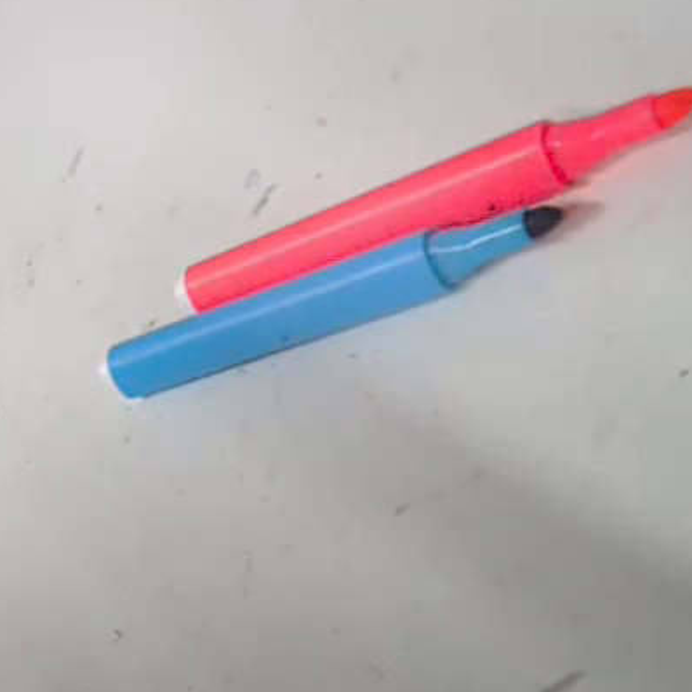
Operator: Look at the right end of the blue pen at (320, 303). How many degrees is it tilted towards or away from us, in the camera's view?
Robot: towards by 27 deg
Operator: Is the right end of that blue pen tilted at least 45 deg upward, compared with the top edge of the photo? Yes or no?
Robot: no
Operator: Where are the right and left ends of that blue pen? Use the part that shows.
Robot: (561, 214) and (111, 381)
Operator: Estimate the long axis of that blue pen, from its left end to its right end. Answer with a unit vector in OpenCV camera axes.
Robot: x=0.86, y=-0.27, z=-0.44
